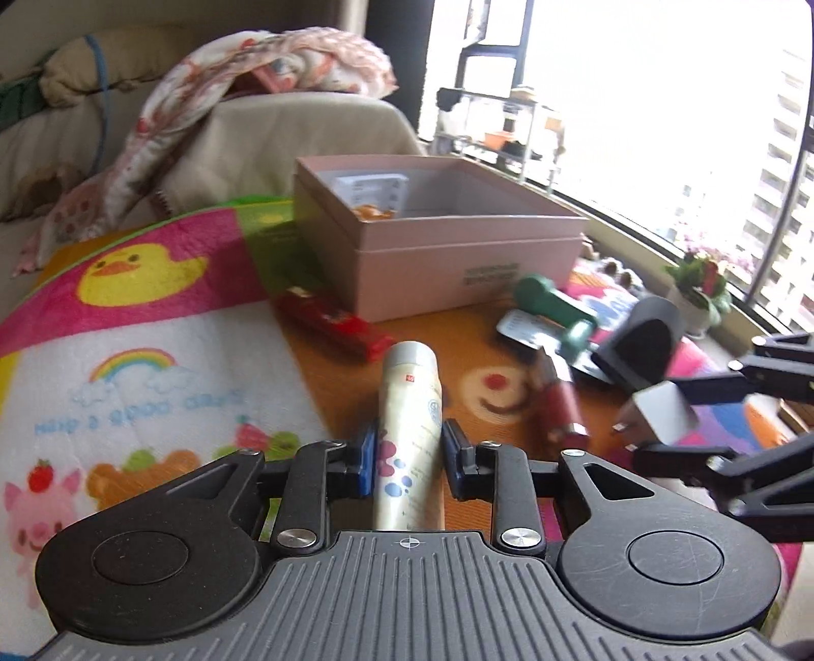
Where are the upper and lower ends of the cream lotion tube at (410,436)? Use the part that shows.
(411,341) and (409,531)
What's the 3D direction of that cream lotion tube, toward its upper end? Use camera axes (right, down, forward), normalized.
x=0.01, y=-0.65, z=0.76
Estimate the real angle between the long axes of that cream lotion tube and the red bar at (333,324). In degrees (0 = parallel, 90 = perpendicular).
54°
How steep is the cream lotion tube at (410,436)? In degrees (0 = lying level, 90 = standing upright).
5°
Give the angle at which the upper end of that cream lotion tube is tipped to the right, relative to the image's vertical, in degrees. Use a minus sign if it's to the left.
1
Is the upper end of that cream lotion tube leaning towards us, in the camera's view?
no
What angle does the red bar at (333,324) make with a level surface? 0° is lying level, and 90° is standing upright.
3°
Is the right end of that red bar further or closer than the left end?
closer
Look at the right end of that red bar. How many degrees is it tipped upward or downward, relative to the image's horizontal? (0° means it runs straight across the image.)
down by 29°
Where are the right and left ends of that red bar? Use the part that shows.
(388,354) and (279,293)
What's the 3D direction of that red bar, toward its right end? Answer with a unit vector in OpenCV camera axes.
x=0.80, y=0.40, z=-0.44
